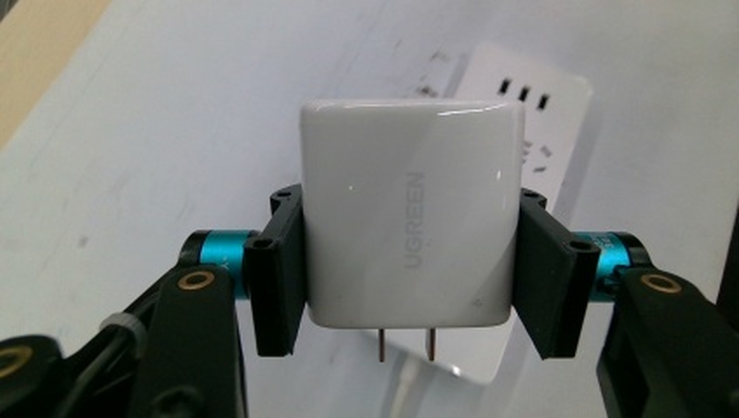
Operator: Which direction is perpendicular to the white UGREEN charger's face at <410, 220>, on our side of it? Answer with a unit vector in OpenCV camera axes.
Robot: (-0.01, 0.19, -0.98)
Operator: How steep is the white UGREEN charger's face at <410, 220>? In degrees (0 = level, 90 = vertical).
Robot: 26°
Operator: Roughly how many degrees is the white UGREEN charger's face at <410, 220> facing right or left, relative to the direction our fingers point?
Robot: left by 1°
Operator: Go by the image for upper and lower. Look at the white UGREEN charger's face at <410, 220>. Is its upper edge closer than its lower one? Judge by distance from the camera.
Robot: yes
